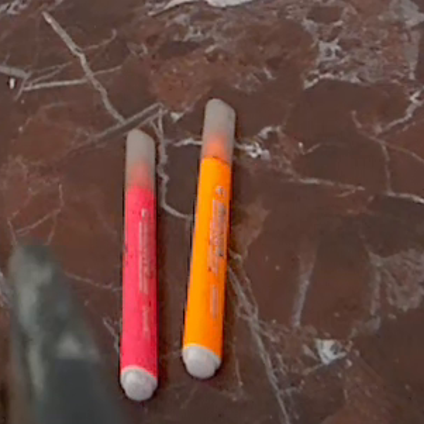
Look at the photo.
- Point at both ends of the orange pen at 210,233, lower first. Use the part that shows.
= 199,378 and 221,100
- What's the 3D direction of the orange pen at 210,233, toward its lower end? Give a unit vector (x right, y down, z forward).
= [-0.11, 0.77, -0.63]
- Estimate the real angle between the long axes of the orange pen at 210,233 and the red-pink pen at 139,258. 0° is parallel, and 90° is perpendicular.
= 8 degrees
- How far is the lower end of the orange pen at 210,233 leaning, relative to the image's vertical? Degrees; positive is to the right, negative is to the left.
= -5
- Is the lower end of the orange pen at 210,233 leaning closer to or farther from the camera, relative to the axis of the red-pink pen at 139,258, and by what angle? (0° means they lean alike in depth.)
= 4 degrees farther from the camera
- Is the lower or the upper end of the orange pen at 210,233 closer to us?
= the lower end
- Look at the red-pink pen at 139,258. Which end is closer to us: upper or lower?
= the lower end
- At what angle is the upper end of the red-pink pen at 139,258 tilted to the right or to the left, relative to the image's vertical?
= 0 degrees
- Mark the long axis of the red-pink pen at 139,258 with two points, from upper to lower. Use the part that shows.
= 140,130 and 138,400
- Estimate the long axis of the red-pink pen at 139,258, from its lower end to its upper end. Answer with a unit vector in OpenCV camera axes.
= [-0.02, -0.73, 0.68]
